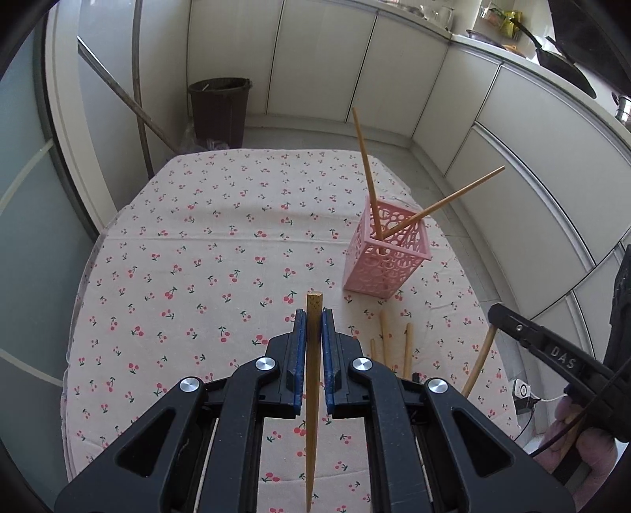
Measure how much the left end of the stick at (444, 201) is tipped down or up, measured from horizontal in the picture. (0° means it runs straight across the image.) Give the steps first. Ends: left (382, 236); right (504, 167)
Result: 30 degrees down
